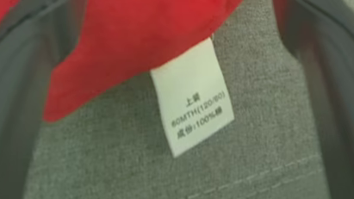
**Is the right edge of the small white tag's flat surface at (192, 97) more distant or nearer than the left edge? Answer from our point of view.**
more distant

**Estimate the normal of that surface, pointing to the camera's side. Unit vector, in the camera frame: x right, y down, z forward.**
(0.53, 0.10, -0.85)

